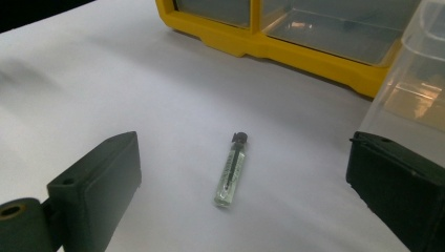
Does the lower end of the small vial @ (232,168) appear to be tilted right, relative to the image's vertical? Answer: No.
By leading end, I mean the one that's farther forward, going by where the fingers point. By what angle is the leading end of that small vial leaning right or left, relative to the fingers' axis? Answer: Right by 19 deg.
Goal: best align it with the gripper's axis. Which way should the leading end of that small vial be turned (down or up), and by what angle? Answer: Turn it down by 32 deg.
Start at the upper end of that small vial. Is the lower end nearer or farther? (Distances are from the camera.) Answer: Nearer.
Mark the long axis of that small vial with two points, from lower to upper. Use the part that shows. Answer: (220,206) and (243,132)
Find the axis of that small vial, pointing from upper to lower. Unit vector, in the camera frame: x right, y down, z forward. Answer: (-0.28, 0.73, -0.62)
